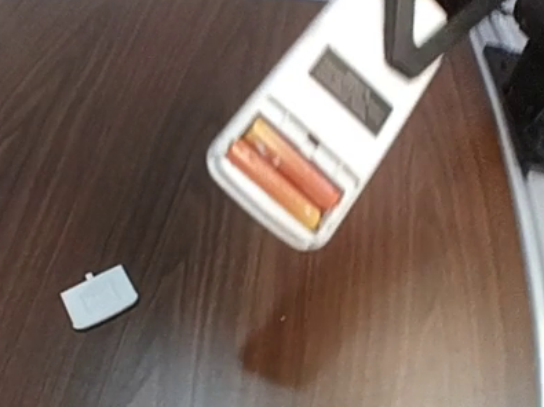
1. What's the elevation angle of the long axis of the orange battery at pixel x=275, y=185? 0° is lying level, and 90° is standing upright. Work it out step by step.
Ends: left x=231, y=146; right x=319, y=224
Axis, right to left (right, down, forward): [-0.73, -0.64, -0.25]
Up: [0.07, -0.59, -0.81]
Result: 31 degrees
